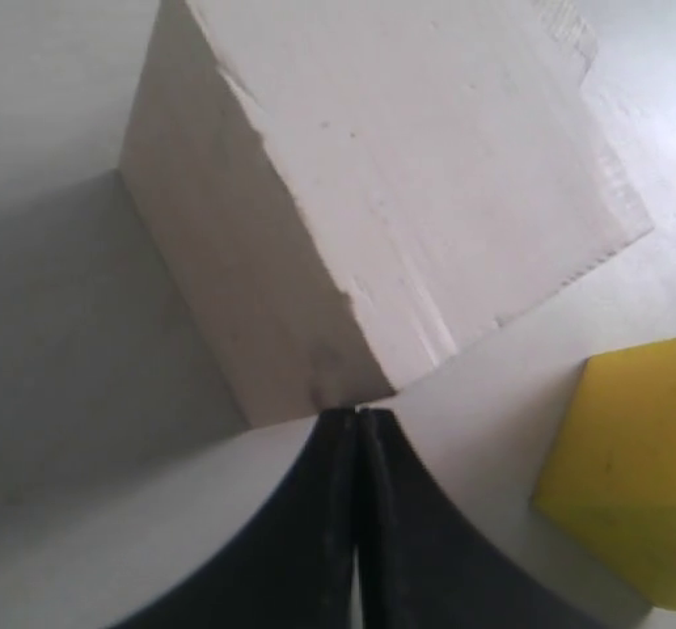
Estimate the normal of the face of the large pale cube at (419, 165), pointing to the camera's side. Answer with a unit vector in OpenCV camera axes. x=0.42, y=-0.24, z=-0.88
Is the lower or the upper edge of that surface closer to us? The lower edge.
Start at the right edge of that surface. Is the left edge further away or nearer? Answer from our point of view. Nearer.
